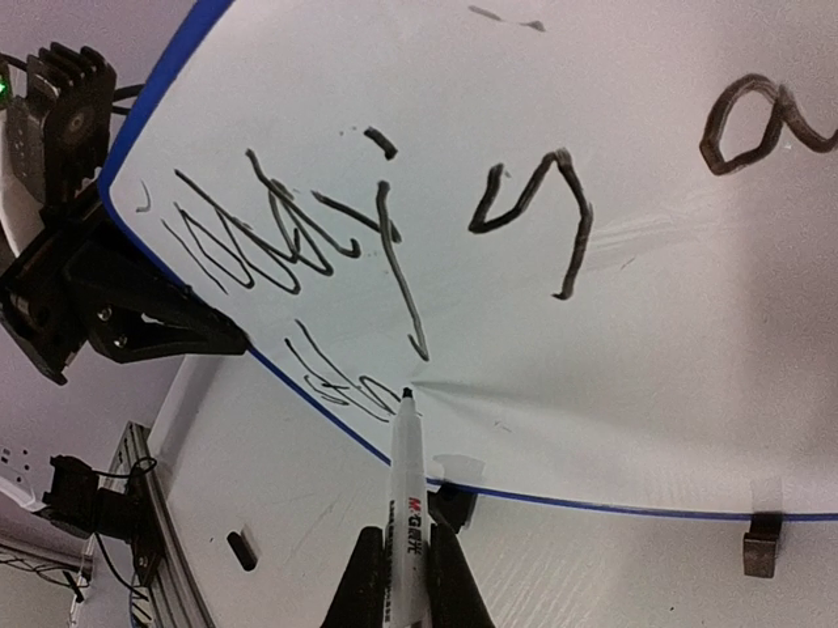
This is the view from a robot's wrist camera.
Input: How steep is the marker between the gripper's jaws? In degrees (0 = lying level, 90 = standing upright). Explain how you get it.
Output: Ends: lower (405, 627); upper (408, 389)
Axis, upper to lower (right, down, forward): [0.02, 0.43, -0.90]
Up: [-0.62, -0.45, -0.64]
Result: 22 deg.
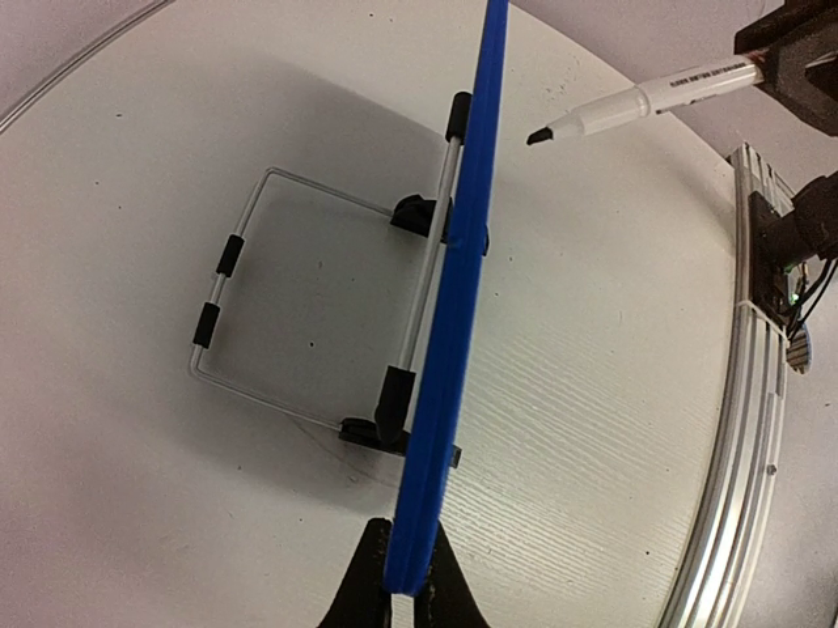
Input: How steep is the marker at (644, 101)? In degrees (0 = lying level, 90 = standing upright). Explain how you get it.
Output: Ends: right (763, 66); left (526, 141)
Axis, left to right (right, down, forward): [0.92, -0.36, -0.16]
Up: [0.26, -0.34, -0.90]
Result: 31 deg.
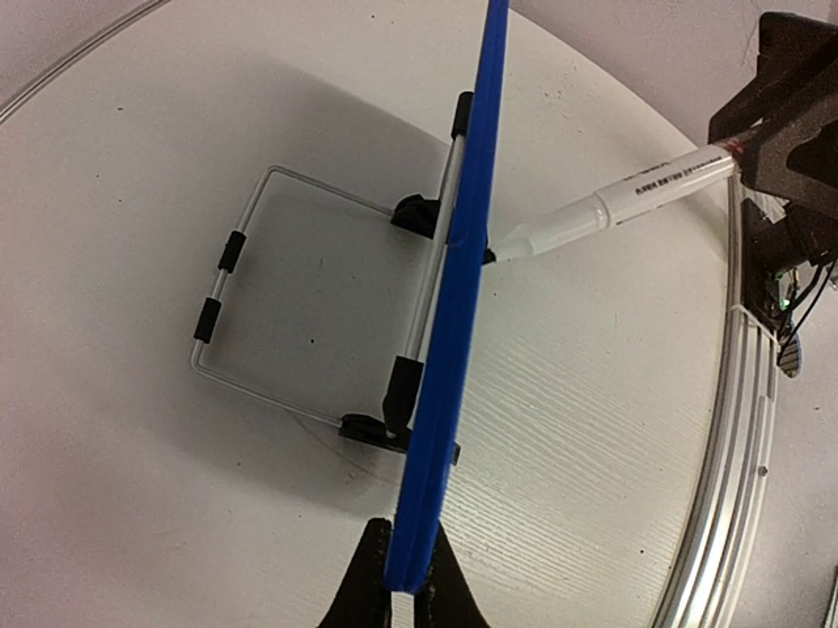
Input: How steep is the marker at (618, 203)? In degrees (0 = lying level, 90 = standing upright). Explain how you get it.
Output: Ends: left (494, 256); right (744, 150)
Axis, right to left (right, down, forward): [-0.92, 0.39, 0.04]
Up: [0.29, -0.34, -0.89]
Result: 26 deg.
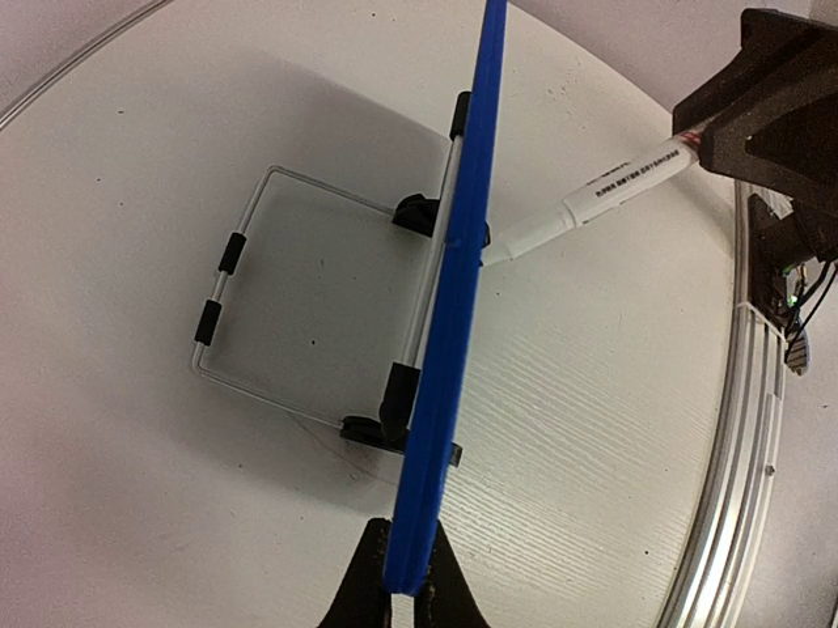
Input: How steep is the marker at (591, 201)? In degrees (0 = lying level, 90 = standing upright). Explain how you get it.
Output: Ends: right (702, 139); left (481, 263)
Axis, left to right (right, down, forward): [0.85, -0.47, -0.21]
Up: [0.27, -0.34, -0.90]
Result: 36 deg.
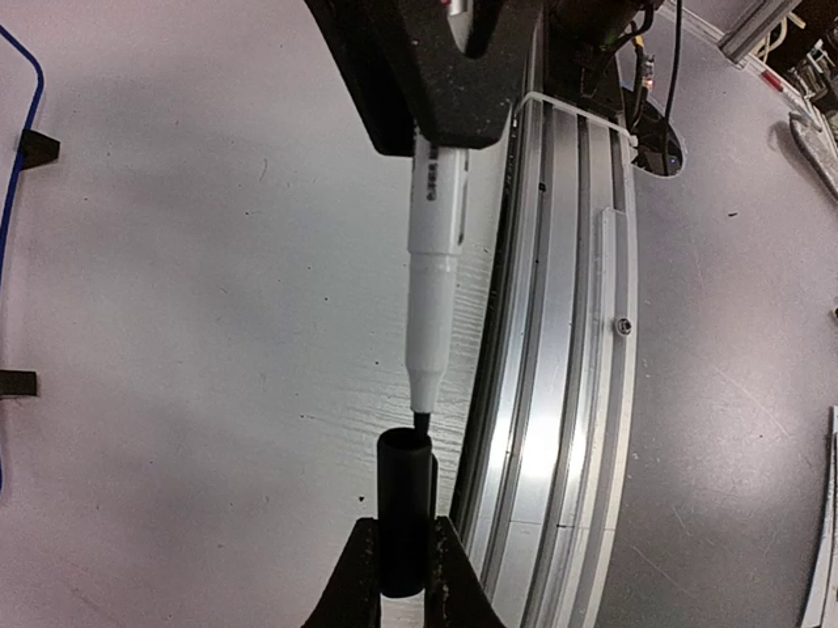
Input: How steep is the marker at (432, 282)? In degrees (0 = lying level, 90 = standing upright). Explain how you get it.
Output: Ends: lower (420, 429); upper (442, 135)
Axis, upper to lower (right, down, forward): [-0.07, 0.98, 0.20]
Up: [0.20, -0.28, -0.94]
Result: 28 deg.
